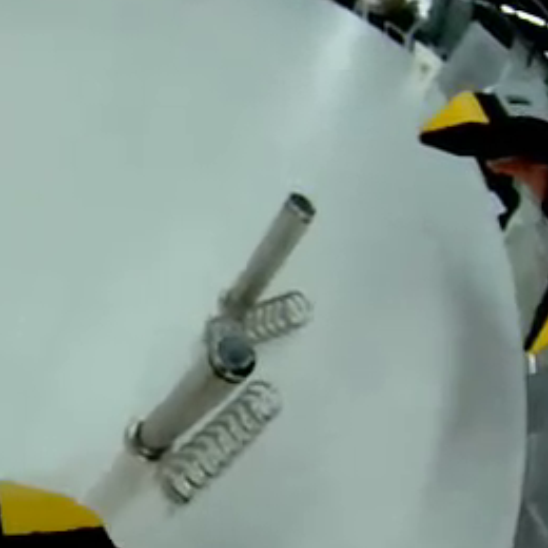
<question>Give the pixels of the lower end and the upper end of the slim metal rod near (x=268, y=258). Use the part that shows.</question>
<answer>(x=226, y=316) and (x=306, y=198)</answer>
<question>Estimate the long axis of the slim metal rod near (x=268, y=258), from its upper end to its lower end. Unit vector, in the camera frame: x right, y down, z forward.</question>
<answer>x=-0.50, y=0.62, z=0.60</answer>
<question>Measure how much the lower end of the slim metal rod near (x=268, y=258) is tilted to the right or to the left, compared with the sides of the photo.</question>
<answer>to the left by 34°</answer>
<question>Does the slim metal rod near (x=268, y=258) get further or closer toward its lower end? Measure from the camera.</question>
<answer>further</answer>
